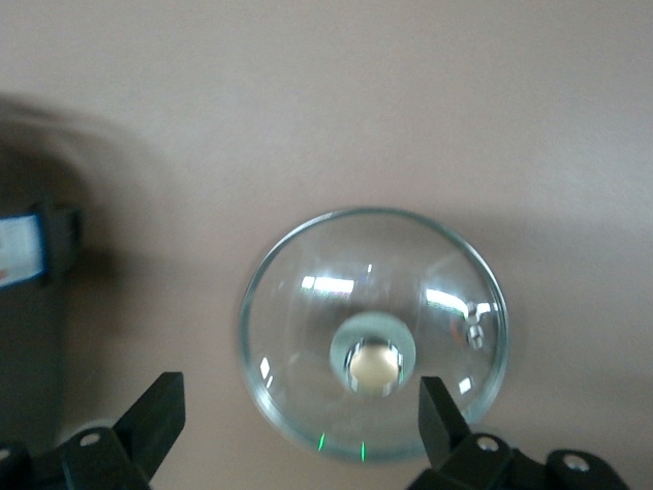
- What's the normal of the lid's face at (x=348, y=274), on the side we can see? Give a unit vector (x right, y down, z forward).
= x=-0.08, y=0.15, z=-0.99
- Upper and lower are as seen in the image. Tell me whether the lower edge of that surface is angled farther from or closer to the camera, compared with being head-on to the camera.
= farther
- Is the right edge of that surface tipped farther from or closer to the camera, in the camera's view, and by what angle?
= 1 degree closer
